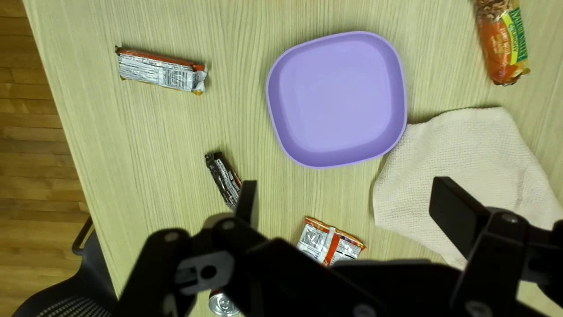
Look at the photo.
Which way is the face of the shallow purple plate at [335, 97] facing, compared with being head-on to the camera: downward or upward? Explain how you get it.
Normal (right, down, forward): x=-0.04, y=0.44, z=-0.90
Result: down
